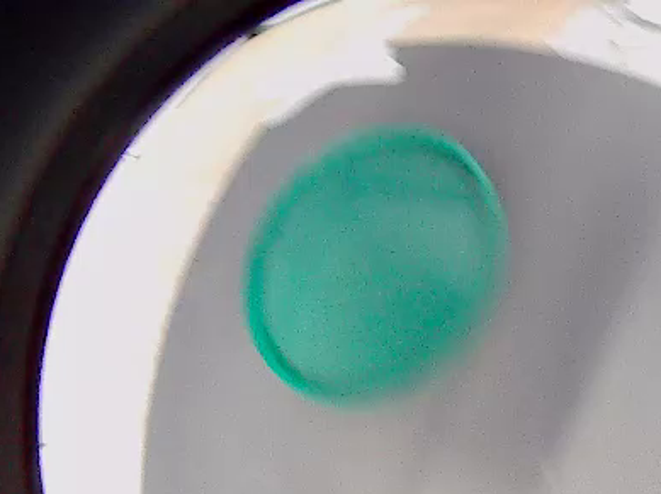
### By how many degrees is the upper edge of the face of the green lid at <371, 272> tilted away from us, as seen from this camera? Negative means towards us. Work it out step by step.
Normal (right, down, forward): [-0.46, -0.31, -0.83]
Result: 16

